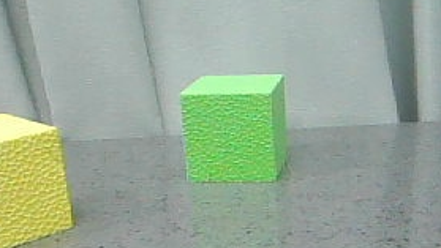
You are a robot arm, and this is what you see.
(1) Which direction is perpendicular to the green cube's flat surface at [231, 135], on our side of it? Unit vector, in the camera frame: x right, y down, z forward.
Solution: (-0.19, 0.26, -0.95)
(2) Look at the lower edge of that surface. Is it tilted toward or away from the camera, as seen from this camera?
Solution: Away.
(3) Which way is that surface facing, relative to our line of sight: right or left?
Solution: Left.
